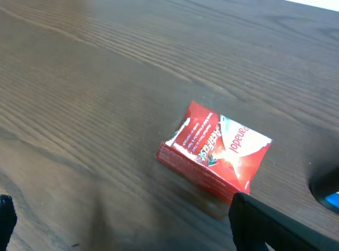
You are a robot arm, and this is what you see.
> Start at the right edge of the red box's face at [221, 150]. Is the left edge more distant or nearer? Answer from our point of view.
Nearer.
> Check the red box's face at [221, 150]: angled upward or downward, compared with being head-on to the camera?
Up.
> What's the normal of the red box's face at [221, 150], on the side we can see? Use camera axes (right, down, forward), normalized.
(0.19, -0.49, -0.85)
